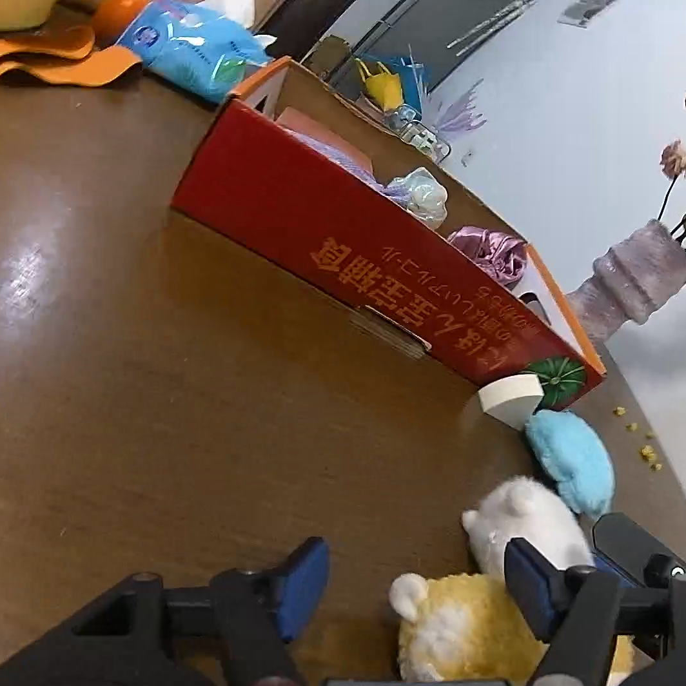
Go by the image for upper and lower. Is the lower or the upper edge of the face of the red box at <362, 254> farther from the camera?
the lower edge
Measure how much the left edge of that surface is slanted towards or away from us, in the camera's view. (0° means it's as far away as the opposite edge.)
0°
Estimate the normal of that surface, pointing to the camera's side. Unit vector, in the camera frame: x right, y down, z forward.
x=-0.03, y=0.67, z=-0.75
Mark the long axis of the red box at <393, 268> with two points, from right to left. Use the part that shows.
<587, 400> and <190, 156>
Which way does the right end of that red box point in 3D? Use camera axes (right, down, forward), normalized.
x=0.83, y=0.43, z=0.35
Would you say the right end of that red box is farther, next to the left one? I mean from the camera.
yes
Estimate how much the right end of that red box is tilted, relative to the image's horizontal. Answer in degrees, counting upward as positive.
-32
